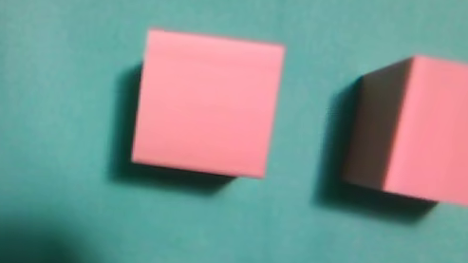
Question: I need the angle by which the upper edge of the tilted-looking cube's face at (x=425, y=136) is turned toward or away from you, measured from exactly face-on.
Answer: 4 degrees toward me.

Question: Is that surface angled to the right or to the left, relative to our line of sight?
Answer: To the right.

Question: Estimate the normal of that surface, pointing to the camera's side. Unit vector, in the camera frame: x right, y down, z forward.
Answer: x=0.08, y=0.05, z=-1.00

